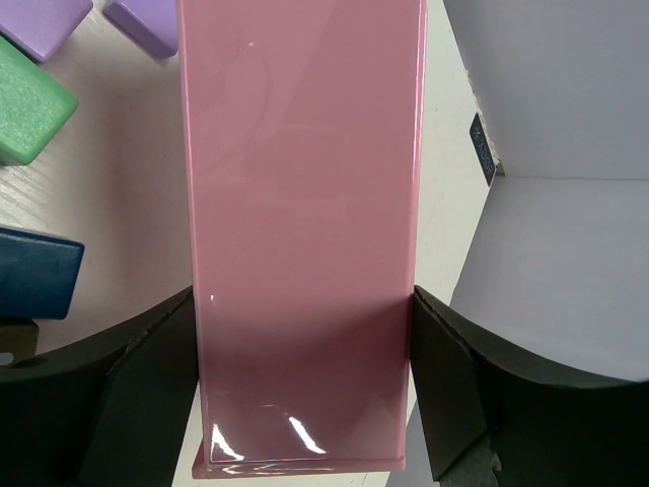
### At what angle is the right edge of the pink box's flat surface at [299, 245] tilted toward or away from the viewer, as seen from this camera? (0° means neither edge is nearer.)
Away from the viewer by 1 degree.

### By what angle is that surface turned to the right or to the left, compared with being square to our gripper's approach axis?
To the right by 6 degrees.

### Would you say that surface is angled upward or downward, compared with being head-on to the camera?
Downward.

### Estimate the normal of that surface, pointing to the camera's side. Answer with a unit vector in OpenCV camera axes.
[0.08, 0.18, -0.98]

